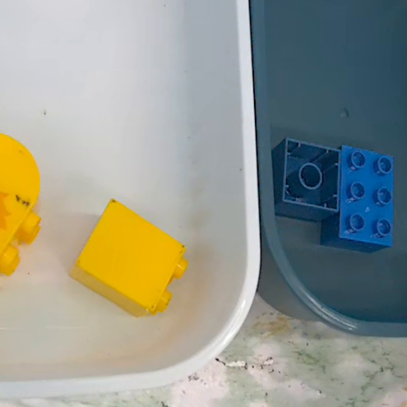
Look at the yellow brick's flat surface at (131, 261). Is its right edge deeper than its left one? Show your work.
Normal (right, down, forward): [0.30, -0.25, -0.92]
Result: Yes
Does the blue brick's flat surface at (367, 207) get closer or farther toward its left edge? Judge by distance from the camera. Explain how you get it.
Normal (right, down, forward): [0.29, -0.26, -0.92]
Result: Closer
